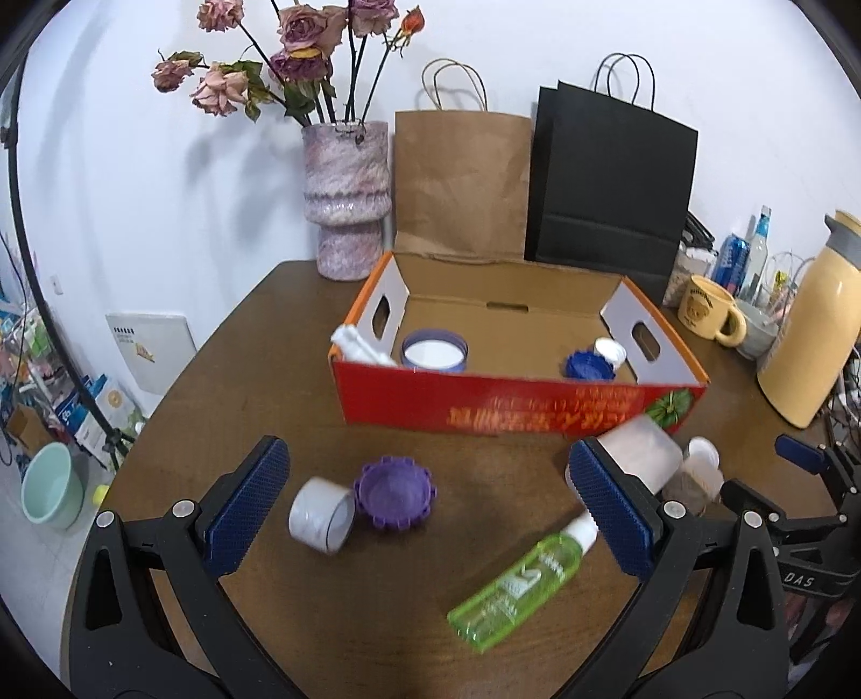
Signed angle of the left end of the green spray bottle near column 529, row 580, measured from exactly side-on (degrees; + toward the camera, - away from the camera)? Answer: 26
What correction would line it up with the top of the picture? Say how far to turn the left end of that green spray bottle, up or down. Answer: turn it 39 deg up
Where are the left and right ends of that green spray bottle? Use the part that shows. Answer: column 456, row 633 and column 595, row 519
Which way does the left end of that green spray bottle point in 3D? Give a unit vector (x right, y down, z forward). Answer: (-0.83, 0.27, -0.49)
